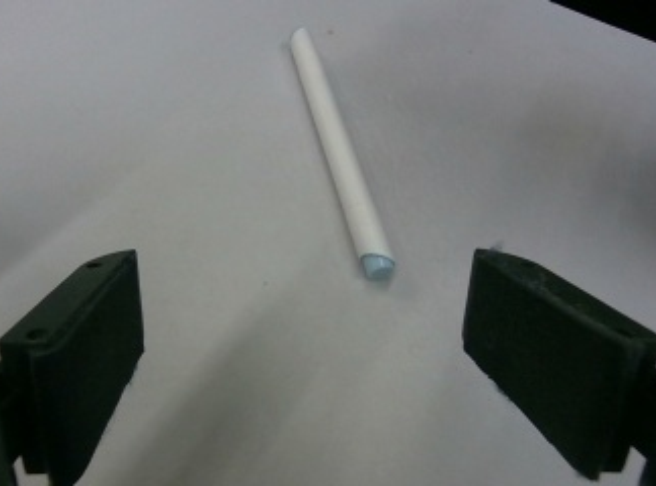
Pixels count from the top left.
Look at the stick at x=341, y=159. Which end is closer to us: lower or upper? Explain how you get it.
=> Ends: upper x=296, y=30; lower x=383, y=281
Axis, lower to upper (right, down, forward): (-0.24, -0.83, 0.50)
Result: lower
